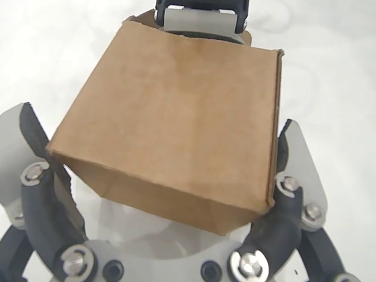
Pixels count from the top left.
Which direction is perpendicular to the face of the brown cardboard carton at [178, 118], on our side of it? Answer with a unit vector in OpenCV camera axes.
(0.10, -0.40, -0.91)
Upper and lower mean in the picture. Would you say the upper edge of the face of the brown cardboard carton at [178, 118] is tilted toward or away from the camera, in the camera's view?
Away
